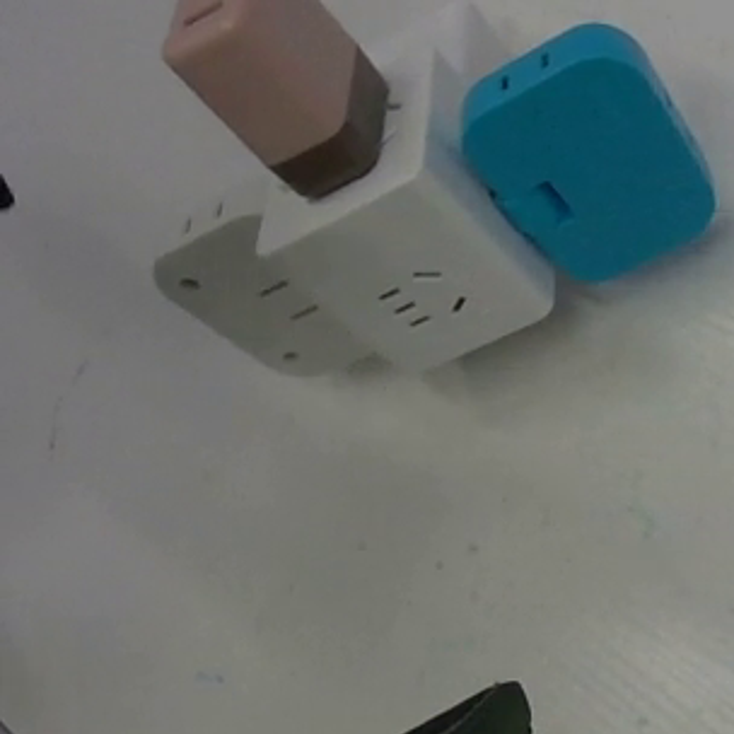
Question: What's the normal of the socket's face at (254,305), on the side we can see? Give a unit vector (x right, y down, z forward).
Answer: x=-0.07, y=0.76, z=-0.64

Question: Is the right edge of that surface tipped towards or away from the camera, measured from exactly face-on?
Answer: towards

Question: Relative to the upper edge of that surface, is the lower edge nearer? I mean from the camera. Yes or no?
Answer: no

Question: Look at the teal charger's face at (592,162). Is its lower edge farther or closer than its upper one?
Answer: farther

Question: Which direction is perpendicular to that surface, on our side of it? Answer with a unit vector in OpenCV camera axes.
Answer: x=-0.08, y=0.74, z=-0.67

